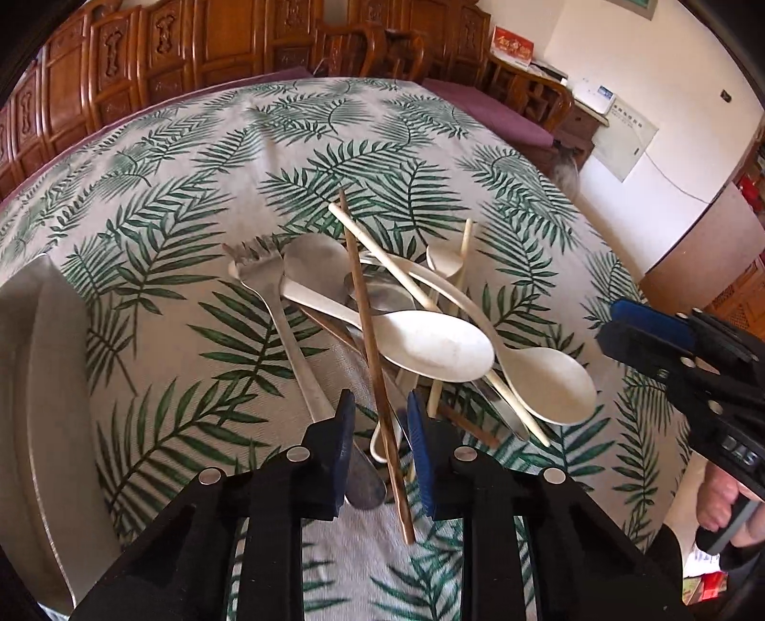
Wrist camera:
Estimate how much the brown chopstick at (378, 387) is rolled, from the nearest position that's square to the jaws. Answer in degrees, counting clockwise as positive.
-14
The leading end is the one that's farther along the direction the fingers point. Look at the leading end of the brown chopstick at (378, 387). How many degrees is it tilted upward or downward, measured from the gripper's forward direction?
upward by 52°
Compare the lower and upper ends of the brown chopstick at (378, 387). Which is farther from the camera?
the upper end
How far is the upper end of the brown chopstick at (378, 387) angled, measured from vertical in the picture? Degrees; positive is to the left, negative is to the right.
11
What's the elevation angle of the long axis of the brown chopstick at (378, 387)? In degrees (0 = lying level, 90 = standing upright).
5°
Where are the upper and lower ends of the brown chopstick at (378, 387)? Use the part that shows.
(349, 227) and (410, 544)
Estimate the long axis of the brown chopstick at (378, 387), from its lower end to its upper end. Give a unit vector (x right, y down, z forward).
(-0.19, -0.89, 0.42)
